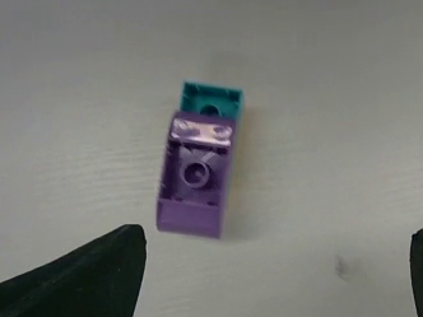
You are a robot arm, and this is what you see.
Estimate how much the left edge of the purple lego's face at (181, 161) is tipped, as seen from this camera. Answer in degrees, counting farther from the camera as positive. 14
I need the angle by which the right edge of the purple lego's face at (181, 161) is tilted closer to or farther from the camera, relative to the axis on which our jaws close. closer by 1°
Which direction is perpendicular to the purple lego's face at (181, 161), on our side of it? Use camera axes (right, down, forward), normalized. [-0.19, -0.03, -0.98]
